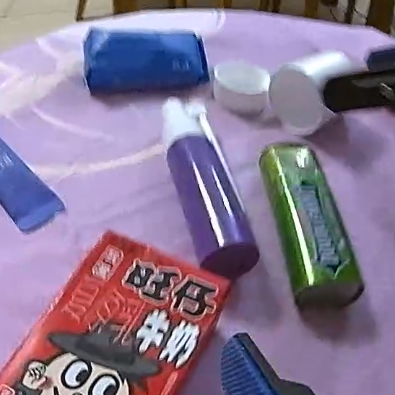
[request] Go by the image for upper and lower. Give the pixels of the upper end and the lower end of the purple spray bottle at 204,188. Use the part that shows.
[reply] 171,97 and 234,281
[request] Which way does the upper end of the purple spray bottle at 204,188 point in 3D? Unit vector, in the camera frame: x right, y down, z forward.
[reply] x=-0.21, y=-0.68, z=0.70
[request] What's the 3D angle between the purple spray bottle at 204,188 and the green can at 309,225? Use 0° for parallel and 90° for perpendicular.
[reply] 6°
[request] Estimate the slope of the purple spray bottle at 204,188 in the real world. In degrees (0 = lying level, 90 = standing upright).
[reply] 1°
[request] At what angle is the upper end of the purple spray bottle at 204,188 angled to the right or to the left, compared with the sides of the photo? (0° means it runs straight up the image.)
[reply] 19° left
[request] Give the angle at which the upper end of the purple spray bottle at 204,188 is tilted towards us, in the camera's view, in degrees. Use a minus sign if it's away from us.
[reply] -48
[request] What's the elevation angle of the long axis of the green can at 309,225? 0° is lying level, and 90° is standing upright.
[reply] 4°
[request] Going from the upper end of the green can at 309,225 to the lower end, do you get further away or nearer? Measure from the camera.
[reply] nearer
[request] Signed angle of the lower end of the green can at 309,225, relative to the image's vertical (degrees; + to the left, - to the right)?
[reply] -18
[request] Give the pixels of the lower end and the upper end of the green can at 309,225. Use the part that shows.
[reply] 333,311 and 278,141
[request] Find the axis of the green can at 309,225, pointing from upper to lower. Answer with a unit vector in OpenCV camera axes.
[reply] x=0.11, y=0.72, z=-0.68
